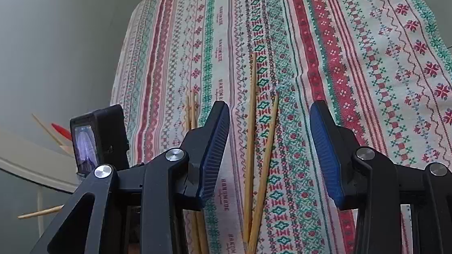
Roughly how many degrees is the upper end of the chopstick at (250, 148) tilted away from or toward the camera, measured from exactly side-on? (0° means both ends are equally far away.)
away by 7 degrees
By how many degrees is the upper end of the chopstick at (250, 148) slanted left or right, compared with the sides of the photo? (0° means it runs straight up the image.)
right by 2 degrees
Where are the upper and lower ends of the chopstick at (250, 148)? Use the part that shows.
(255, 52) and (247, 242)
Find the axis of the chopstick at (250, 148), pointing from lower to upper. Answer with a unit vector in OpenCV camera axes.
x=0.09, y=-0.98, z=0.18
